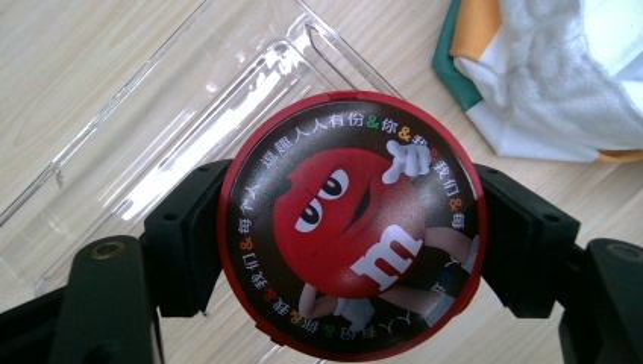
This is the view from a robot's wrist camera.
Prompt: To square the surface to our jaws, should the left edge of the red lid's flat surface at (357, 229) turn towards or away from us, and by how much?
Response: Turn it 1° towards us.

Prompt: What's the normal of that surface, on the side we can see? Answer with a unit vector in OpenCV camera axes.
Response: x=-0.02, y=0.05, z=-1.00

